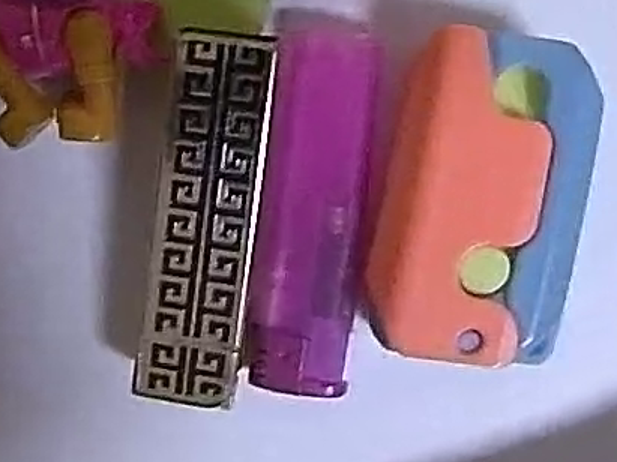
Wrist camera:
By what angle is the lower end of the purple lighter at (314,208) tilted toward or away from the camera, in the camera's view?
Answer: 3 degrees away
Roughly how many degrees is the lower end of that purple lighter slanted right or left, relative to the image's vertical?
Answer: 8 degrees left
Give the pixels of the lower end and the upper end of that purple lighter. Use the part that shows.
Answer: (286,394) and (339,20)
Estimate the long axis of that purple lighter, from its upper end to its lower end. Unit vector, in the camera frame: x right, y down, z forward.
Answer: x=-0.13, y=0.99, z=0.08
